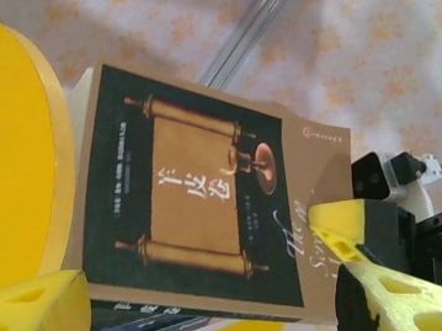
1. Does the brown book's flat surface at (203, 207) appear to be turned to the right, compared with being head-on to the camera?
yes
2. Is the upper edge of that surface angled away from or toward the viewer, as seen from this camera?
away
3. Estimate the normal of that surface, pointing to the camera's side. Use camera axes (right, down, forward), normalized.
x=0.65, y=-0.31, z=-0.69
